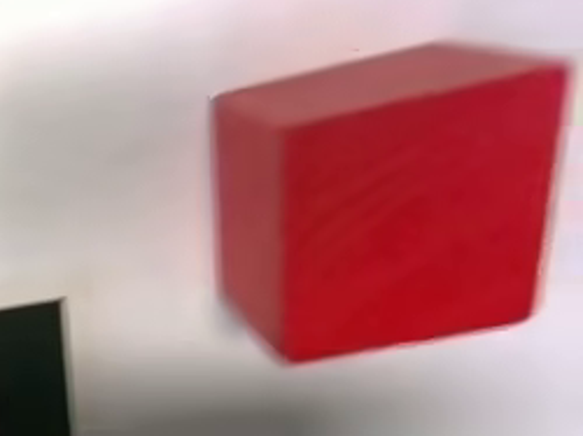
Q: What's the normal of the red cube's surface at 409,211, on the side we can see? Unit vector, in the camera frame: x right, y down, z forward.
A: [0.31, 0.23, -0.92]
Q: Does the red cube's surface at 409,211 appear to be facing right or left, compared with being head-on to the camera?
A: Right
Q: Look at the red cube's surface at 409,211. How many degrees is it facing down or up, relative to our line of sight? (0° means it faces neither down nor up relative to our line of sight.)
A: Down by 15°
